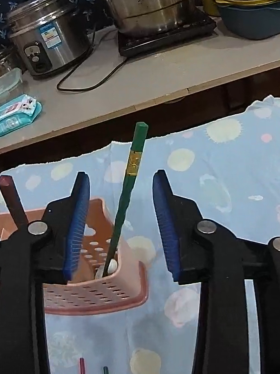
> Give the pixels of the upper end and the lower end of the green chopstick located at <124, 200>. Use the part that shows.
<142, 122> and <104, 276>
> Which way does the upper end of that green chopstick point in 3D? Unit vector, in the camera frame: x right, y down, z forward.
(0.22, -0.83, -0.51)
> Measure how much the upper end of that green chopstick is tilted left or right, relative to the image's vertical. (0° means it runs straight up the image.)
right by 14 deg
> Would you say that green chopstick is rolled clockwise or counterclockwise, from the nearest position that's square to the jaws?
clockwise
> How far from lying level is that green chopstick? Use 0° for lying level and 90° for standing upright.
54 deg
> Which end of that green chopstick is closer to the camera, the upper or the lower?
upper
